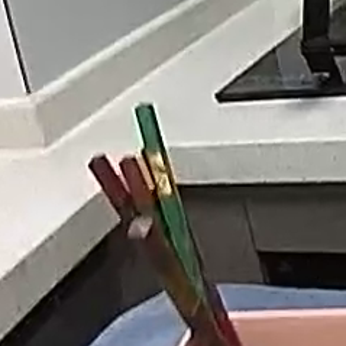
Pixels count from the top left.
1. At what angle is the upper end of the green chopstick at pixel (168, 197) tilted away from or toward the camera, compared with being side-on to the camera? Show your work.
Ends: upper (141, 103); lower (197, 289)
Axis, lower to upper (right, down, forward): (-0.29, -0.96, 0.02)
Result: 0°.
